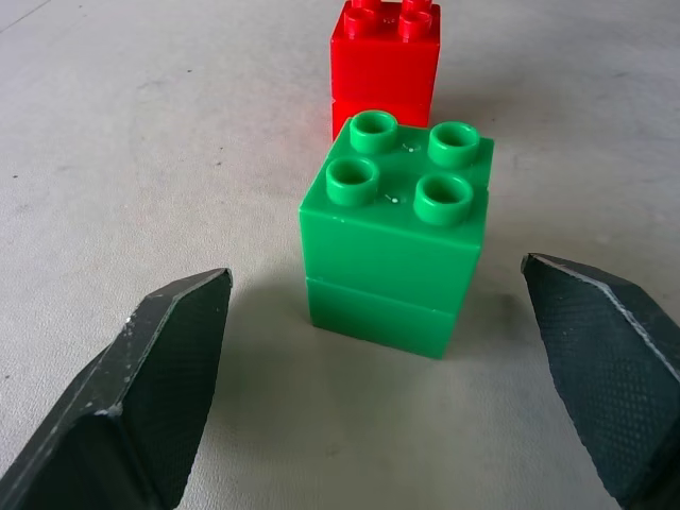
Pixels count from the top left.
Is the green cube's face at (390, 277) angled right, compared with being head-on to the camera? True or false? false
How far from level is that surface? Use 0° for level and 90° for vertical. 83 degrees
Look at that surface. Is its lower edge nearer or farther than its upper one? farther
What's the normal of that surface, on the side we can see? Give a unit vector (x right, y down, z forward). (-0.30, 0.65, -0.70)
